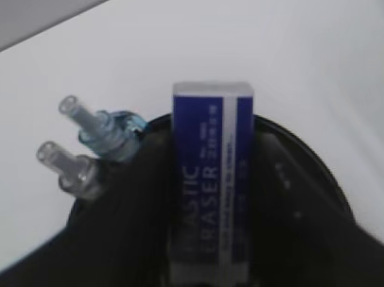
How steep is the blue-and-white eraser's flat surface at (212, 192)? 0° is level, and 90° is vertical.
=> 34 degrees
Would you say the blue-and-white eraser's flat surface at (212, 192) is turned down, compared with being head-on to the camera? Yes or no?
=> yes
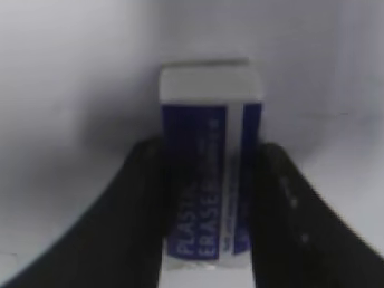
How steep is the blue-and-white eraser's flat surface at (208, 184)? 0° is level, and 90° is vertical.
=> 8 degrees
